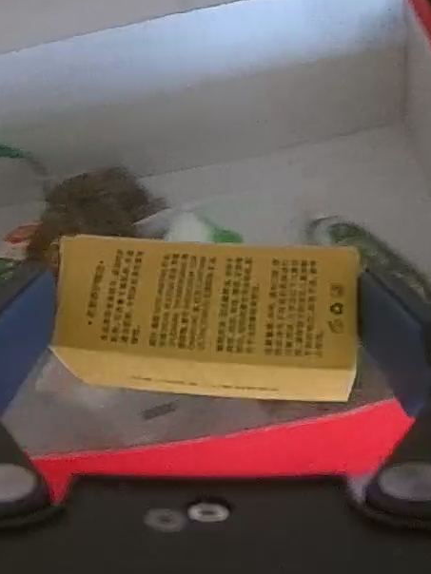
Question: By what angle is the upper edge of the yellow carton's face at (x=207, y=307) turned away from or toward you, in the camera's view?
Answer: away by 26 degrees

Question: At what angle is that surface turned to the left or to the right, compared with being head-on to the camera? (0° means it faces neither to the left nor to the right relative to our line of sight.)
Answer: left by 6 degrees

